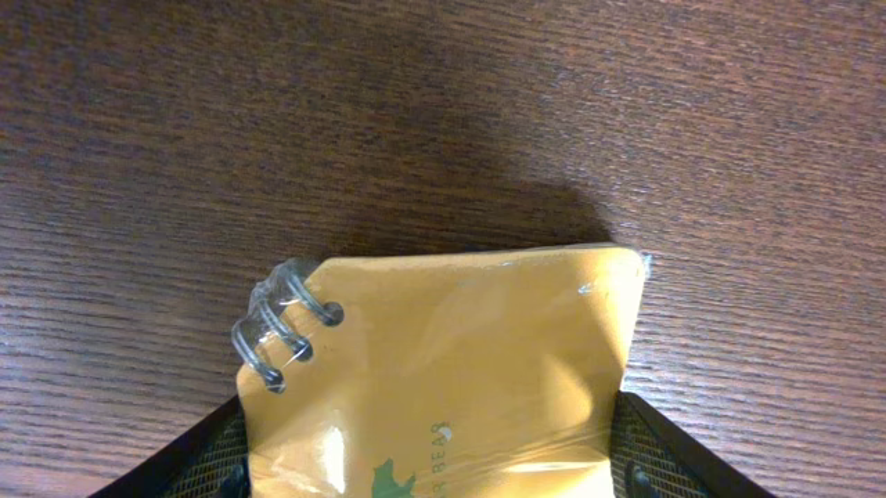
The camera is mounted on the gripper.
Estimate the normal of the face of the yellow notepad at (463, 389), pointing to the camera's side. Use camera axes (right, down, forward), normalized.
(0.10, 0.11, -0.99)
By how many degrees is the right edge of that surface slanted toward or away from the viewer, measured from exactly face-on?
9° away
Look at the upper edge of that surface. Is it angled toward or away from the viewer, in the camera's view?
Toward
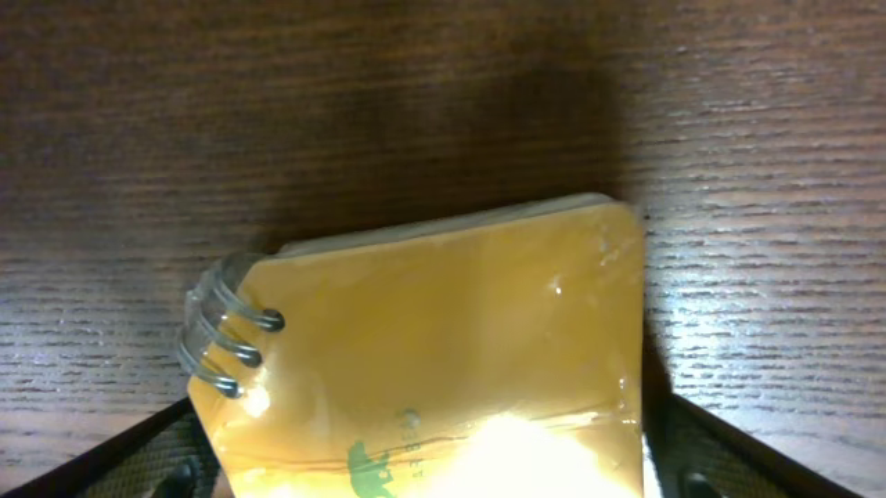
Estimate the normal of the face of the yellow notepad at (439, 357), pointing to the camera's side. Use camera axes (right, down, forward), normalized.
(-0.03, 0.22, -0.98)
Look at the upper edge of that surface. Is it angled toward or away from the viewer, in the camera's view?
Toward
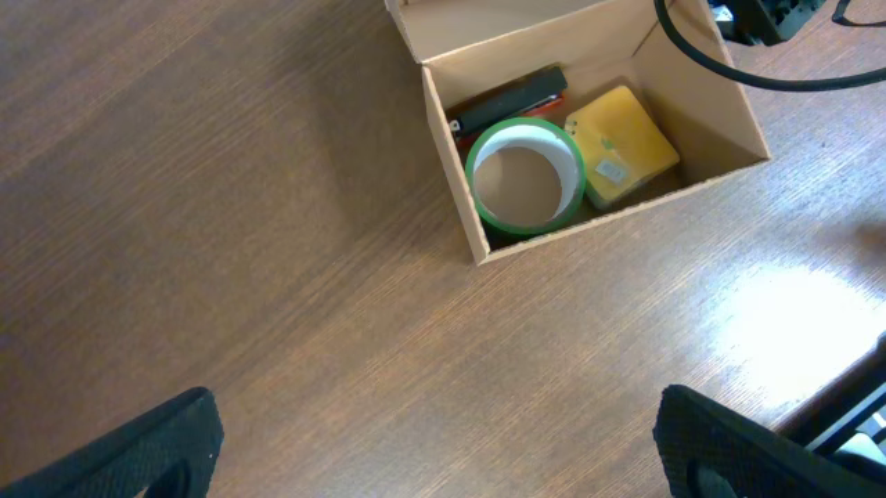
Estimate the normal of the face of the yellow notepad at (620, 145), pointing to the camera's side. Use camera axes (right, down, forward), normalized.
(-0.07, -0.19, -0.98)
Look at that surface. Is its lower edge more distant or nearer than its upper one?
Nearer
